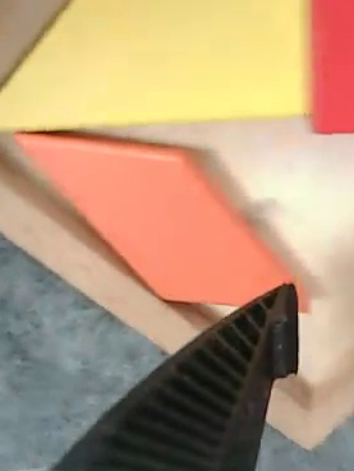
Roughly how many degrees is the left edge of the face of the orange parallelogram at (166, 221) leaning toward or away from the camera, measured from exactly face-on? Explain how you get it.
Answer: Normal (right, down, forward): (-0.23, 0.40, -0.89)
Result: Away from the camera by 15 deg
